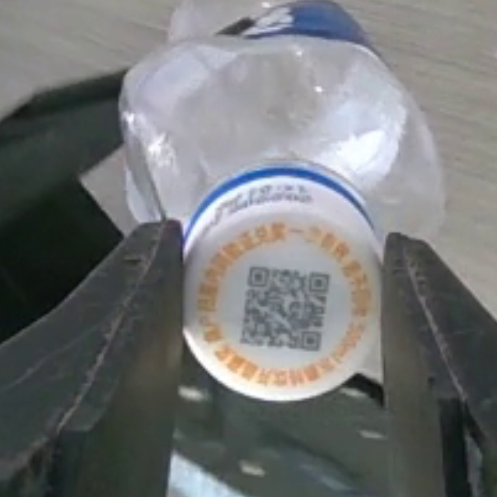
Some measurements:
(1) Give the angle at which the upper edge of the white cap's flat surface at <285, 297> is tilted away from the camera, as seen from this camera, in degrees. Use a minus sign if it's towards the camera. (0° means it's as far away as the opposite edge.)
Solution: -17
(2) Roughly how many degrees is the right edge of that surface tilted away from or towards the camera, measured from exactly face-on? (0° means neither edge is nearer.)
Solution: 2° away
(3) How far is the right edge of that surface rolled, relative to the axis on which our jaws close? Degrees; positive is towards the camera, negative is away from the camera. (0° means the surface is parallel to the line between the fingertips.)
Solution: -2
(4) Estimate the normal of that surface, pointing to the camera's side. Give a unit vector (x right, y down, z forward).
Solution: x=-0.01, y=0.25, z=-0.97
